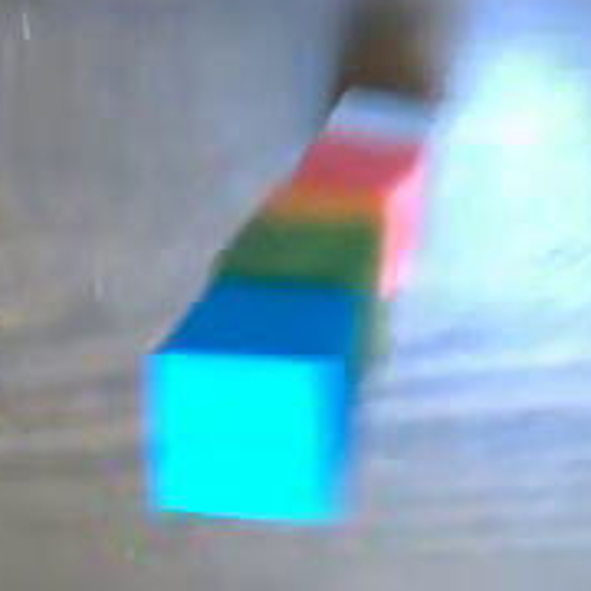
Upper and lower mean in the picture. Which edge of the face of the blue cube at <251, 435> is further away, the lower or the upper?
The lower edge.
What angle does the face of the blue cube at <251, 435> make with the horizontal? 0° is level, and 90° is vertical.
8 degrees.
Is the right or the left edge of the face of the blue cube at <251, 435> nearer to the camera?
The right edge.
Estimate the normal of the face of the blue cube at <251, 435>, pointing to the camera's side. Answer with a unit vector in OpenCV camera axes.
x=-0.29, y=0.23, z=-0.93
